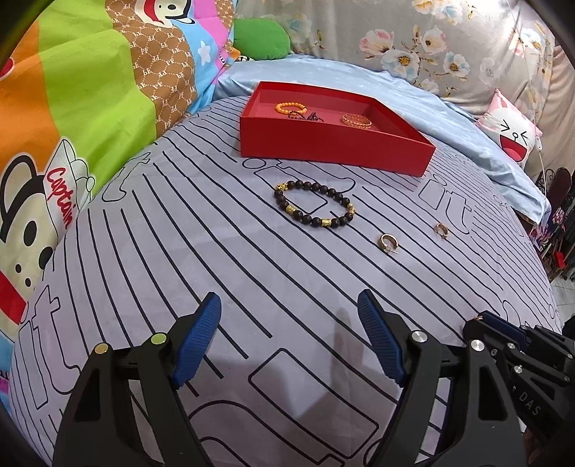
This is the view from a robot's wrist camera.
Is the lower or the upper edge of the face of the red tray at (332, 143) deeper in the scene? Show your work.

Normal (right, down, forward): (0.02, 0.78, -0.63)
Result: The lower edge

